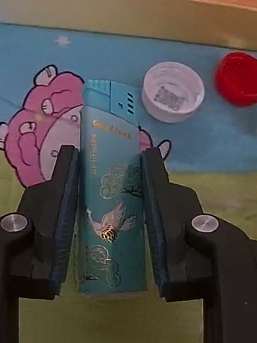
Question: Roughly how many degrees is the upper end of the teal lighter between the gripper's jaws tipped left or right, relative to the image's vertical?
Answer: Left by 2°

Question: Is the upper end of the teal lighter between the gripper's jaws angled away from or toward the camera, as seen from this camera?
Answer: Away

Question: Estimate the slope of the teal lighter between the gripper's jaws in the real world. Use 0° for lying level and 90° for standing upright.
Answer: 6°

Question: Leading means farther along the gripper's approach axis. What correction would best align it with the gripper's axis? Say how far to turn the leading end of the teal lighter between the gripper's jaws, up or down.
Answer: Turn it down by 42°

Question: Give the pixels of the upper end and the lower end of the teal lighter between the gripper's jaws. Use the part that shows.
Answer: [108, 80] and [113, 293]

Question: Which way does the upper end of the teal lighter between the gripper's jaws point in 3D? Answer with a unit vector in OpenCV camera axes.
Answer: (-0.05, -0.97, 0.26)

